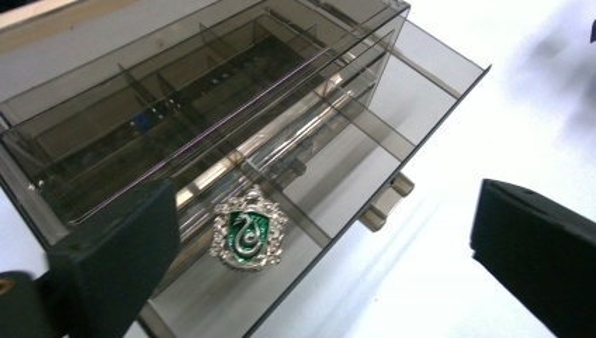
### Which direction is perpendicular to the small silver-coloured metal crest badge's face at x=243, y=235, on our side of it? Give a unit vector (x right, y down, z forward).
x=-0.02, y=-0.12, z=-0.99

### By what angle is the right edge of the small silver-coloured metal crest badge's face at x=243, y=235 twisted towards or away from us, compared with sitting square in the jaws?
Towards us by 1 degree.

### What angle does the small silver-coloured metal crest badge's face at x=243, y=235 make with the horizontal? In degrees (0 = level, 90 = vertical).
22 degrees.

